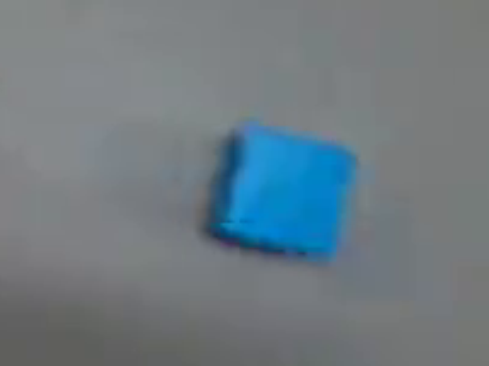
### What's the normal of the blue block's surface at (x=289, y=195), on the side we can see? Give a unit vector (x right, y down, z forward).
(0.16, -0.05, -0.99)

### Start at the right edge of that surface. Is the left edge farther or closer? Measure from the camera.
Closer.

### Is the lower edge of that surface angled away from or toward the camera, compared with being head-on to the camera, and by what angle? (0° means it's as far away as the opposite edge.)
2 deg toward the camera.

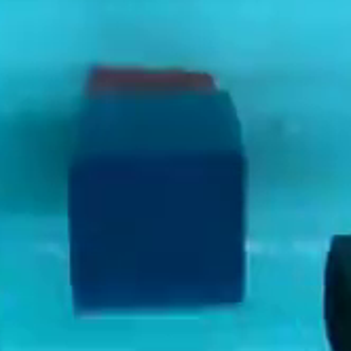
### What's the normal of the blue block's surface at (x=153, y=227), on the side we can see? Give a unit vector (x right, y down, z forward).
(0.04, 0.39, -0.92)

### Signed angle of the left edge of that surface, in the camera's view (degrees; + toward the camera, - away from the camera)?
1

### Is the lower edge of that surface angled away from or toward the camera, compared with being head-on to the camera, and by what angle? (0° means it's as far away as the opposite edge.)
27 deg away from the camera.

